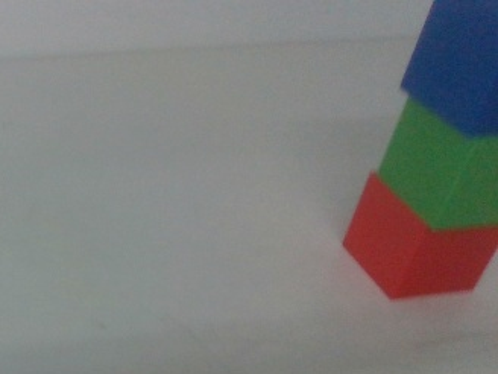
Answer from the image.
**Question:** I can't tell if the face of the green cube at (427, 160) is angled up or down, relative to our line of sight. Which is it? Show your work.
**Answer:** Normal (right, down, forward): (-0.86, 0.16, -0.49)
Result: down

